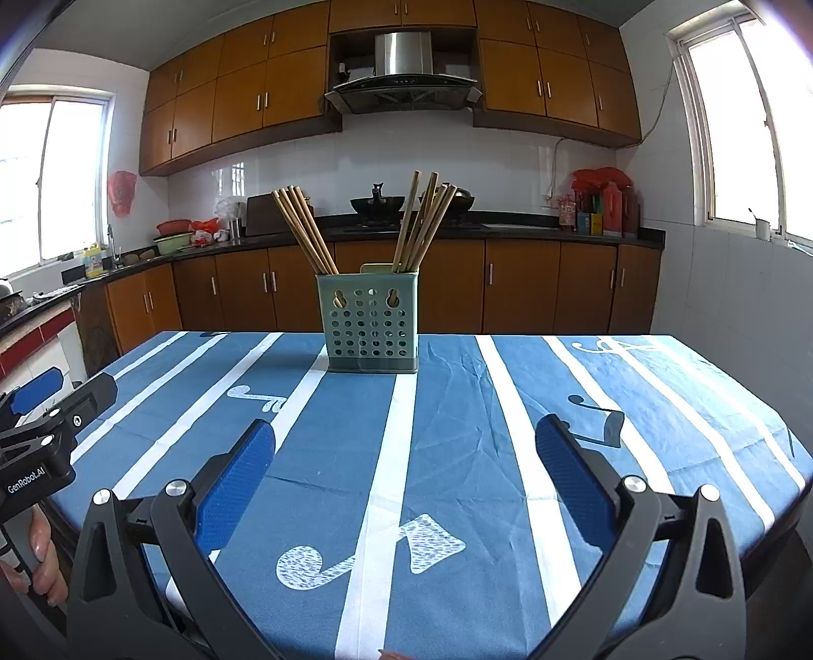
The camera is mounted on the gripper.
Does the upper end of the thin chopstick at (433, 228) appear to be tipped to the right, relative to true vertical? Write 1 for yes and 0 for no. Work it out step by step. Ends: upper (454, 185); lower (413, 271)
Axis, lower to upper (right, down, forward): (0.36, -0.70, -0.62)
Up: (-0.01, -0.93, -0.36)
Result: 1
